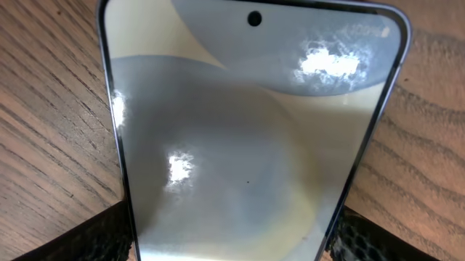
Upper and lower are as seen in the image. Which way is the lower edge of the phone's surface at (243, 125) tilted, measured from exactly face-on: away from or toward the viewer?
Away.
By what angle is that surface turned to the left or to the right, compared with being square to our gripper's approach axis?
1 deg left.
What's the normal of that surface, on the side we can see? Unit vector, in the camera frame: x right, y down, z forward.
(-0.02, 0.43, -0.90)
